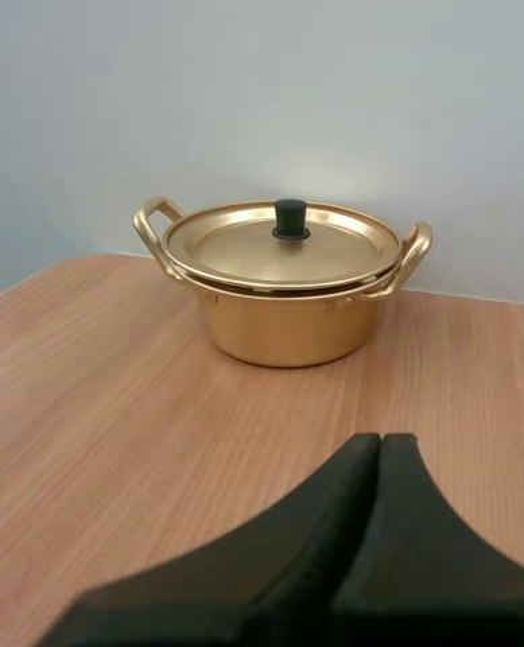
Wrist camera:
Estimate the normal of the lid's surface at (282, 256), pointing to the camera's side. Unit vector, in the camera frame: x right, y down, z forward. (-0.05, -0.87, -0.48)
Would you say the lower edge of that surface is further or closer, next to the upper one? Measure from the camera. Closer
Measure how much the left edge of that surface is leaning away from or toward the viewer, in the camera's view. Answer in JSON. {"direction": "away", "degrees": 3}
